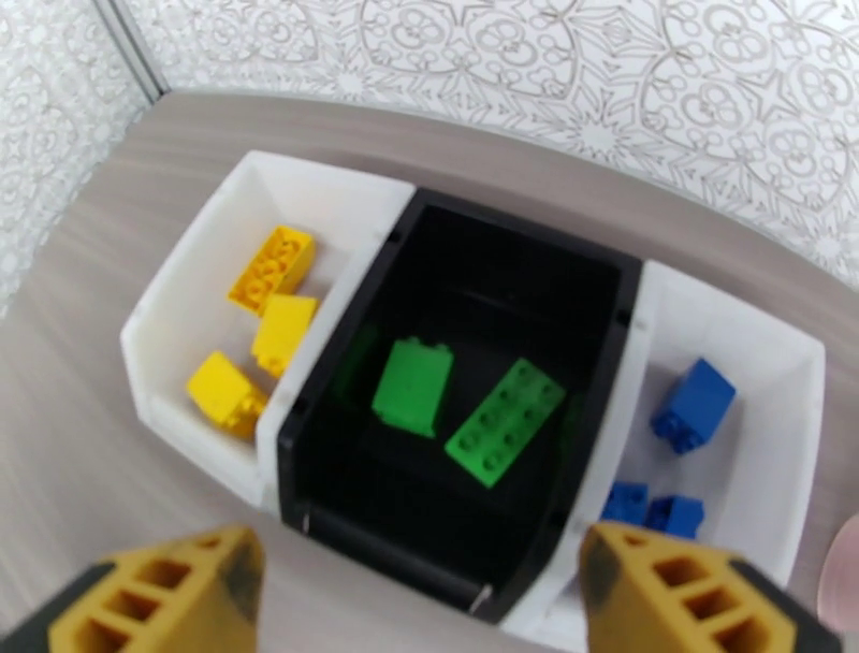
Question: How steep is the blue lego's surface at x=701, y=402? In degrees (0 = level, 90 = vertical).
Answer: 1°

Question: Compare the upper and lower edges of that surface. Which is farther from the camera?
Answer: the upper edge

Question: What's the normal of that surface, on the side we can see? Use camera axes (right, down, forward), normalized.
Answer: x=-0.10, y=-0.41, z=-0.90

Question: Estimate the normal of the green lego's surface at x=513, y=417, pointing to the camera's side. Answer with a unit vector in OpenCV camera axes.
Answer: x=-0.09, y=-0.37, z=-0.92

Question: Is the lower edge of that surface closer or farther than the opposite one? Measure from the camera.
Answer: closer

